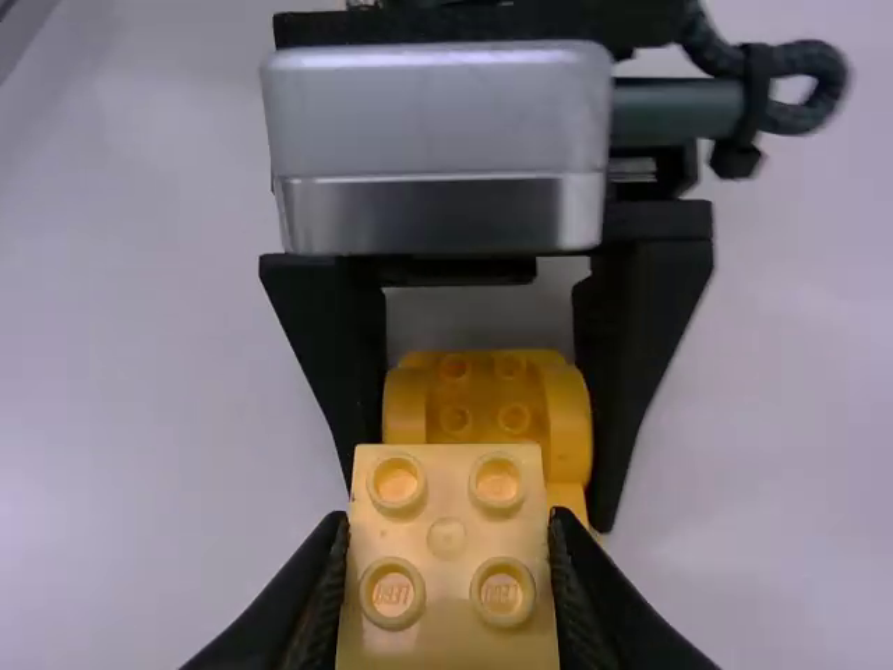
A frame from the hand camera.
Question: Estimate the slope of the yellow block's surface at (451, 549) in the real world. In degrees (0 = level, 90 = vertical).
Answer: 0°.

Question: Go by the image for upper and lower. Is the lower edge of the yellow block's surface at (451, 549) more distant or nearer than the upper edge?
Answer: Nearer.

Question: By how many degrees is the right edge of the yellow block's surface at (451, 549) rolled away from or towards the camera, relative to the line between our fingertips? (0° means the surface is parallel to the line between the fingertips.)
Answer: 0°.

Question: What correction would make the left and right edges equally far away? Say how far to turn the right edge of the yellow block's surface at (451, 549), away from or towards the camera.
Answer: Turn it away from the camera by 1°.

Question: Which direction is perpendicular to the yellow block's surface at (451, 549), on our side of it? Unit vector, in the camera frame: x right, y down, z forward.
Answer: (-0.03, -0.53, -0.85)

